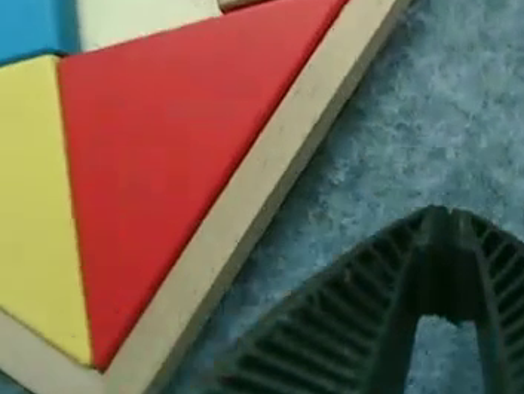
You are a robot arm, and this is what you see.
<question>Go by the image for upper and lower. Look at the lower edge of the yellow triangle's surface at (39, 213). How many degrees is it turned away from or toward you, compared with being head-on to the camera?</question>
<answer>9 degrees toward me.</answer>
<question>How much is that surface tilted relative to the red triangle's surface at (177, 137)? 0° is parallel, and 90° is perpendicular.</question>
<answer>1 degree.</answer>
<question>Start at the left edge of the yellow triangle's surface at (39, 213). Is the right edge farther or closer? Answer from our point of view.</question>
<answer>Closer.</answer>
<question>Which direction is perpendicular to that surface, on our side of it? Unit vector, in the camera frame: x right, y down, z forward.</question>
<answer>x=-0.38, y=-0.13, z=-0.92</answer>
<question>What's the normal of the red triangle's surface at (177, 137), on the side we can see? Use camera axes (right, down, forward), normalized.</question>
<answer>x=-0.36, y=-0.12, z=-0.93</answer>
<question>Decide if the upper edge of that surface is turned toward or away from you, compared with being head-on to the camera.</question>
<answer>Away from me.</answer>
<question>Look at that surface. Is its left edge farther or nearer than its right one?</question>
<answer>Farther.</answer>
